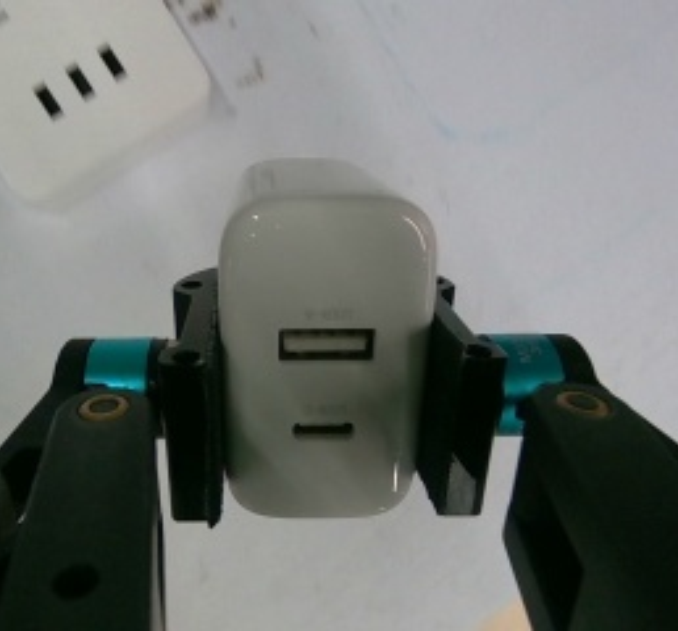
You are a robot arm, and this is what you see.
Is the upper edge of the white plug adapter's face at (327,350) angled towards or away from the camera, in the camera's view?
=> towards the camera
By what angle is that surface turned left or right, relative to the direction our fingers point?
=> 0 degrees
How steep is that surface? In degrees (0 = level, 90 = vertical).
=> 15 degrees
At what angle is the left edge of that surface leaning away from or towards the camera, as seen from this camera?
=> towards the camera by 8 degrees
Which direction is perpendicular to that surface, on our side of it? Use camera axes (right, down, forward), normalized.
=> x=0.15, y=0.27, z=-0.95
